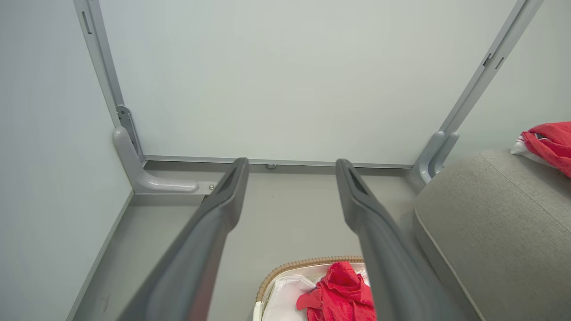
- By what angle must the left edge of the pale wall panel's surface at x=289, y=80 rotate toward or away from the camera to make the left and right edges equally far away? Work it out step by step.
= Normal (right, down, forward): [0.14, 0.64, -0.75]
Result: turn it 9 degrees away from the camera
